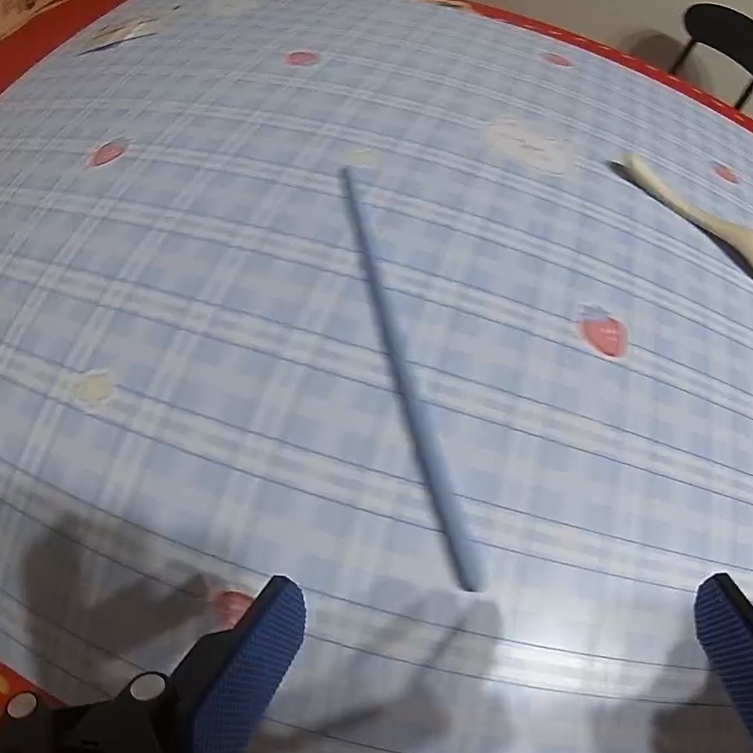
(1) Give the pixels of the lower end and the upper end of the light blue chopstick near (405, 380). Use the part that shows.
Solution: (476, 592) and (344, 167)
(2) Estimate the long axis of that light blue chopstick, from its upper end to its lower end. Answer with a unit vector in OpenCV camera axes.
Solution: [0.25, 0.86, -0.45]
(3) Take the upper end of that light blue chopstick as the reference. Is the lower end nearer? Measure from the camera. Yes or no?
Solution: yes
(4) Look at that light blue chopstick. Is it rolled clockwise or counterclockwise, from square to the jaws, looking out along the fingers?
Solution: CCW
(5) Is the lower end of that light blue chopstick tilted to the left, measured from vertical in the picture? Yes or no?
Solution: no
